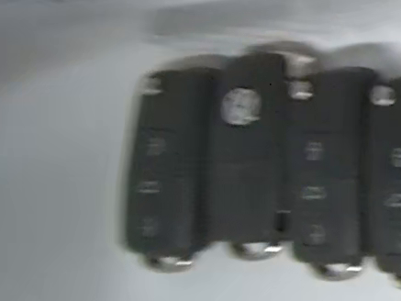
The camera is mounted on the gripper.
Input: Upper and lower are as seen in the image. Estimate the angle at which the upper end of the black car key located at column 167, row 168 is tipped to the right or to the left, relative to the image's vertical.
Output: right by 5 degrees
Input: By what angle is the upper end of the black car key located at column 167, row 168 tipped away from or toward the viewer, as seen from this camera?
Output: toward by 4 degrees
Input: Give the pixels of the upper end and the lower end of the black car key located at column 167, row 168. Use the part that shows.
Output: column 176, row 68 and column 158, row 274
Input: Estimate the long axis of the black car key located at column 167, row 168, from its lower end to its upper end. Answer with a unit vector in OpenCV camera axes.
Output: x=-0.02, y=-1.00, z=-0.06
